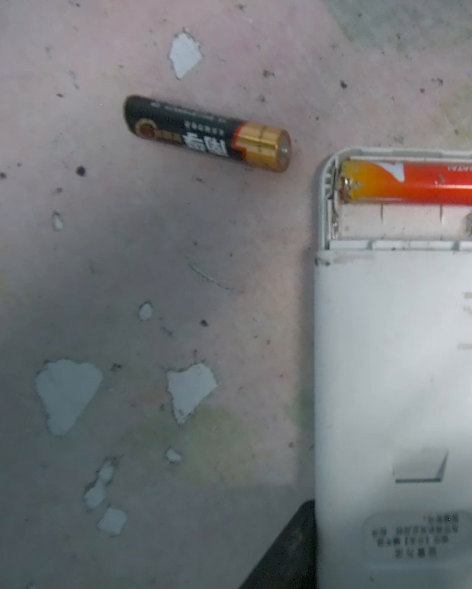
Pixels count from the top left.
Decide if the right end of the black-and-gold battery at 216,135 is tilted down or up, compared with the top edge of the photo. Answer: down
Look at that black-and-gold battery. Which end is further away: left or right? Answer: the left end
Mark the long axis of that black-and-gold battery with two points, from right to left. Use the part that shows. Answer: 291,155 and 123,111
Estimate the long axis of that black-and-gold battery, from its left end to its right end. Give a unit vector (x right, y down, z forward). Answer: x=0.86, y=0.22, z=-0.46
